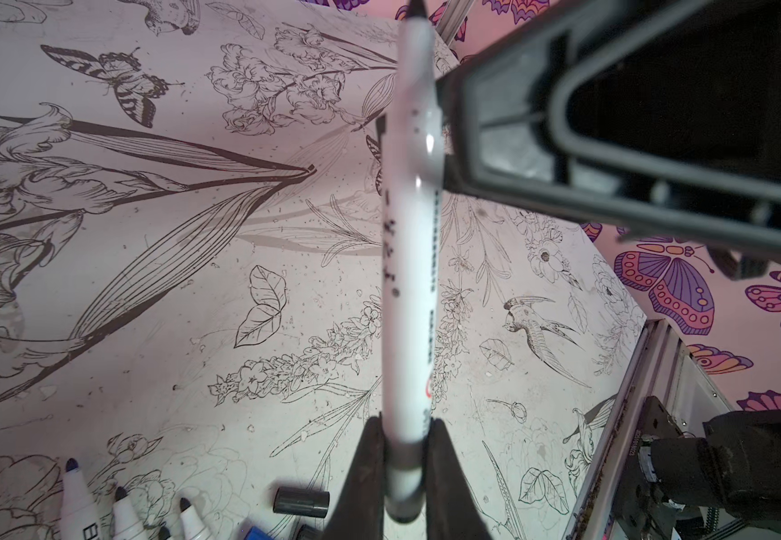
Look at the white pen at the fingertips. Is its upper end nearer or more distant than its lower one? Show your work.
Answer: Ends: upper <413, 0>; lower <403, 523>
Axis, lower to upper (right, down, forward): [0.00, -0.96, -0.28]
Result: nearer
